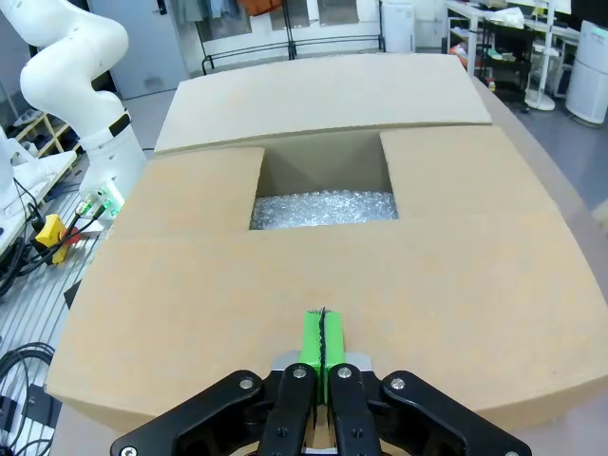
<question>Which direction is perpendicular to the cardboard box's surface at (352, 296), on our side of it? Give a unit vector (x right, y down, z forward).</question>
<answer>(-0.12, -0.75, -0.65)</answer>
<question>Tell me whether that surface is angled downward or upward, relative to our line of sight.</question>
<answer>Upward</answer>
